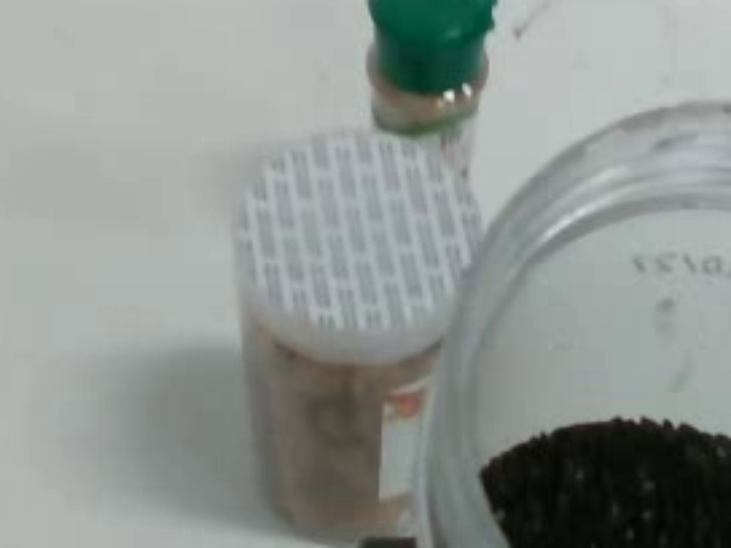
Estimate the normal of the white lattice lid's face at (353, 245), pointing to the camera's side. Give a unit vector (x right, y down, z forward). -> [0.00, -0.57, -0.82]
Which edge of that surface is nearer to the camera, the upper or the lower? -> lower
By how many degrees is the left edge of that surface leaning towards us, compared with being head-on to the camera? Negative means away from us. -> 0
